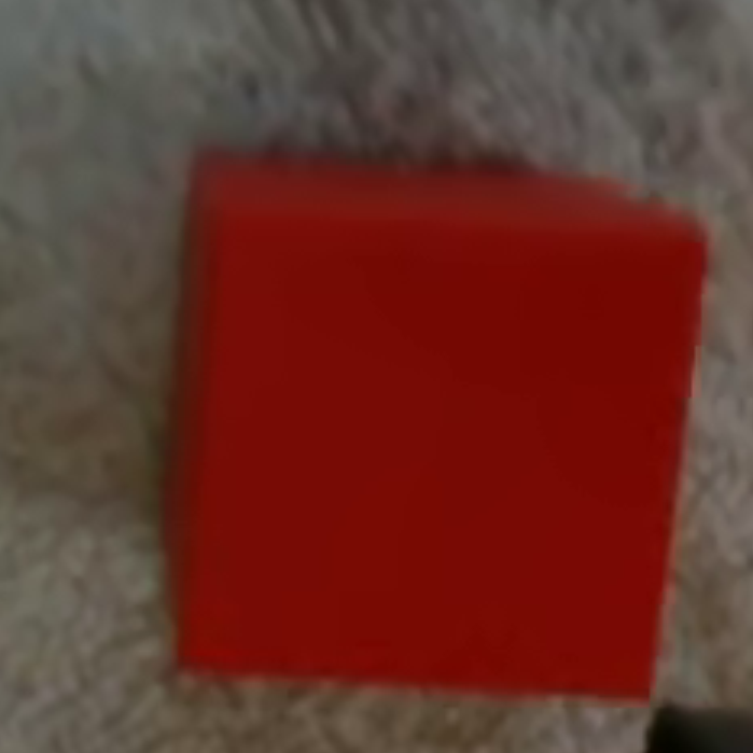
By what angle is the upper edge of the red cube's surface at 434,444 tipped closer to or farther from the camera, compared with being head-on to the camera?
15 degrees closer.

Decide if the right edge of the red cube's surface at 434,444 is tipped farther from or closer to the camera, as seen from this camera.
Farther.

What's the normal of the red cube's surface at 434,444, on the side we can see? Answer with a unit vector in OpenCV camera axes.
x=0.11, y=0.22, z=-0.97

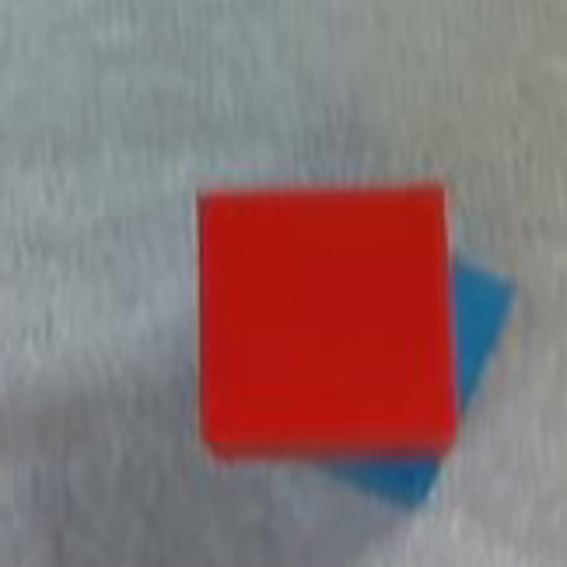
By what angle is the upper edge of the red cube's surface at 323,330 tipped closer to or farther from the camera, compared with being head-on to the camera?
6 degrees farther.

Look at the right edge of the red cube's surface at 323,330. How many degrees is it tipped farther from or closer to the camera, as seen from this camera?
2 degrees closer.

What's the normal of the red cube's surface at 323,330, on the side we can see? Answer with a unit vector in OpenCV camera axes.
x=-0.06, y=-0.13, z=-0.99

